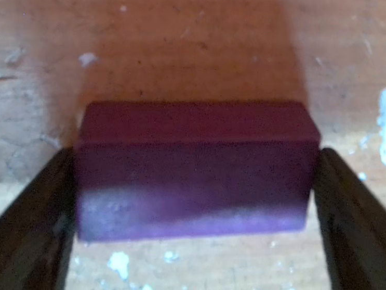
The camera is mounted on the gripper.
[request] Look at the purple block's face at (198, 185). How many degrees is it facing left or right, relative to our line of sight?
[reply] 9 degrees right.
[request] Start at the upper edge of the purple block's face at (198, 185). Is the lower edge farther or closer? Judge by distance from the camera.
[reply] Farther.
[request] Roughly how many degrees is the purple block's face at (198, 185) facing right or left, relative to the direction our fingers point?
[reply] 6 degrees right.
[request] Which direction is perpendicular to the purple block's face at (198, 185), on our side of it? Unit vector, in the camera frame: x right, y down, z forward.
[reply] [0.10, 0.62, -0.78]
